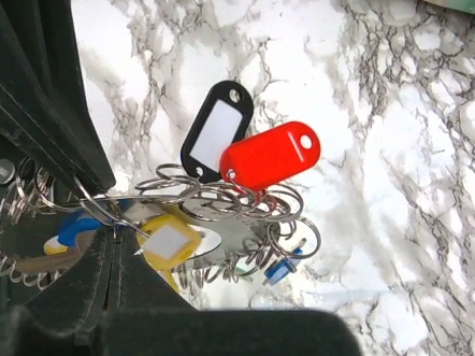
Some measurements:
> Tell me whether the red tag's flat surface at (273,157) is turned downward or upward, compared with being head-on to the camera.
Up
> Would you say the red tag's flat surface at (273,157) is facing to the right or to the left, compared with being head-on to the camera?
Right
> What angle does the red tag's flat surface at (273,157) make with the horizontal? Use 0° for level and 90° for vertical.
27 degrees
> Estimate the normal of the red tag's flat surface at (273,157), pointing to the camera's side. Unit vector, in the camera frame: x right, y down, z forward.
x=0.42, y=-0.24, z=-0.88
